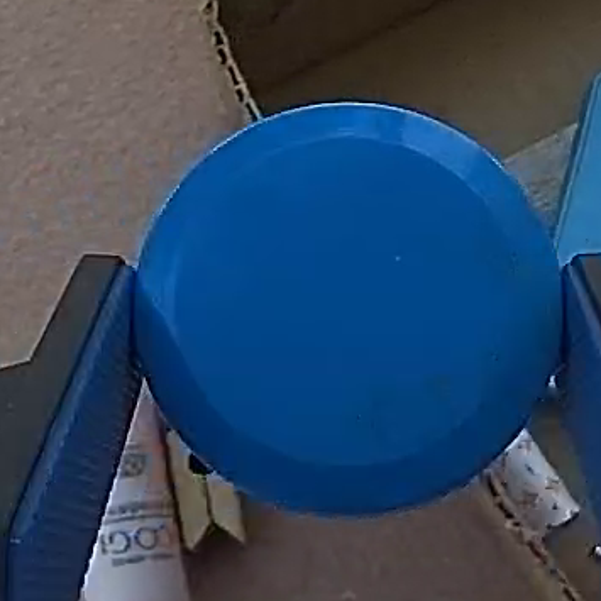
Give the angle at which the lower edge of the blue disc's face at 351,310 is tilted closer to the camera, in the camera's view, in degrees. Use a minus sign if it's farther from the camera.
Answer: 3
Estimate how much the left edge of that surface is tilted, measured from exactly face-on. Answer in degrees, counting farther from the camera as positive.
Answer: 1
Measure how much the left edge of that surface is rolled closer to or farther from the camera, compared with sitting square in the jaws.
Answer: 2° farther from the camera
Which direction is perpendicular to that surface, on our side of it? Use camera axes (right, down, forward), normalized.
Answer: x=-0.06, y=-0.06, z=-1.00
